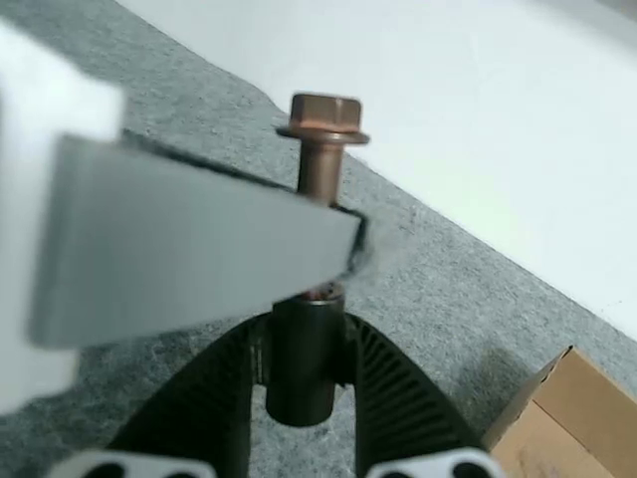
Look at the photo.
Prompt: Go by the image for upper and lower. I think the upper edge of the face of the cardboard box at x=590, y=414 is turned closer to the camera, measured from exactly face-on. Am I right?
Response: Yes.

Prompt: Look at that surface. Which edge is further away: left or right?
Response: The left edge.

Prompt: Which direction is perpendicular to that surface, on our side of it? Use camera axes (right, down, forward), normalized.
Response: [-0.65, 0.23, -0.72]

